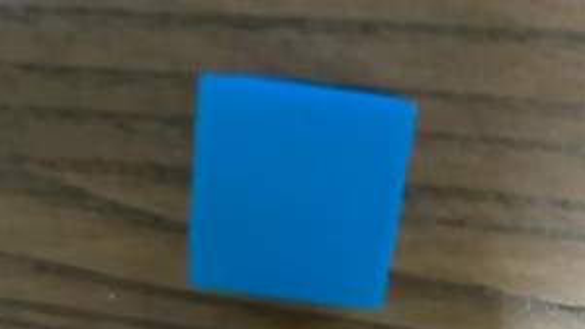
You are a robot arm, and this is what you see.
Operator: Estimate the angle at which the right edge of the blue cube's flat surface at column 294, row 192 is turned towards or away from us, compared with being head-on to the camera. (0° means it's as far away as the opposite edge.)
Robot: 3 degrees towards
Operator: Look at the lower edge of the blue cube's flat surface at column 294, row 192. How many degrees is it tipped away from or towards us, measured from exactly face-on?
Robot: 5 degrees away
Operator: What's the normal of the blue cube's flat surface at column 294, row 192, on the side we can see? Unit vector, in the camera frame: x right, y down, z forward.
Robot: x=-0.06, y=0.04, z=-1.00
